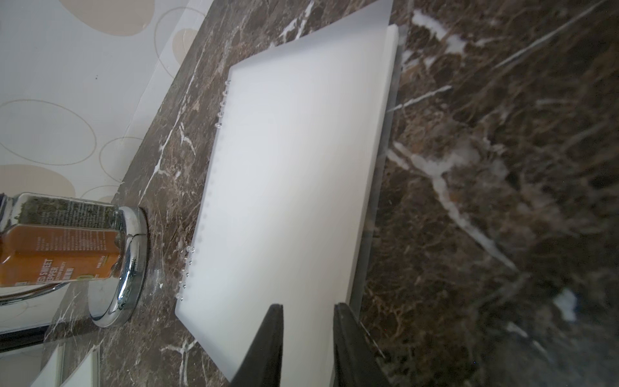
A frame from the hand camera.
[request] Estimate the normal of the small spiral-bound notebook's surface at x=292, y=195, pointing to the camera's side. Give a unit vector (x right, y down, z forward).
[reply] [-0.56, -0.18, -0.81]
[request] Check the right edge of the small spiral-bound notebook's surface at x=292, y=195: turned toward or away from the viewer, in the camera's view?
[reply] toward
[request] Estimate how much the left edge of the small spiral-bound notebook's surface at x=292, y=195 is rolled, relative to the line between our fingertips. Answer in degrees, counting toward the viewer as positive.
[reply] -35
